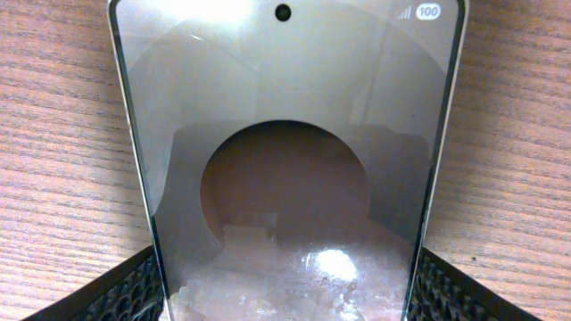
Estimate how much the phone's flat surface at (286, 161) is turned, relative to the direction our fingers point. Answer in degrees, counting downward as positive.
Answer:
-4
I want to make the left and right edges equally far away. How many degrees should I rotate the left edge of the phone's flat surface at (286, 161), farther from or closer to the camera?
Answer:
turn it 1 degree closer to the camera
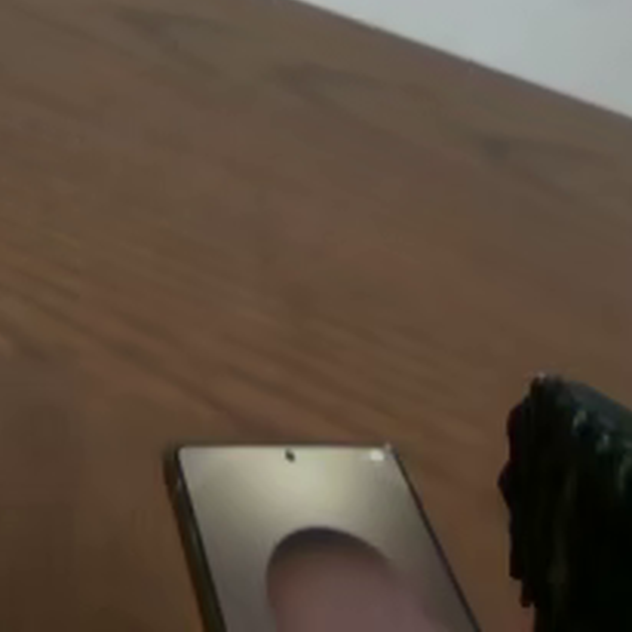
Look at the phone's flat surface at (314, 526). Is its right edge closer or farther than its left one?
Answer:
farther
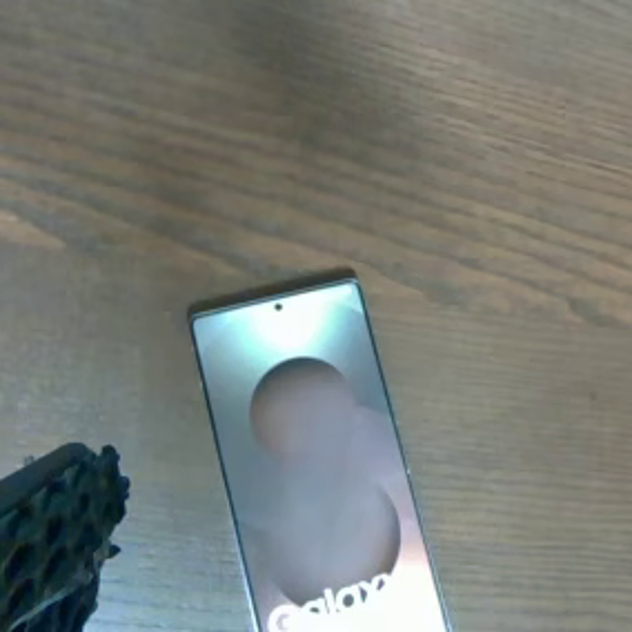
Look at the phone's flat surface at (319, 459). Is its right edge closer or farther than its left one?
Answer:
farther
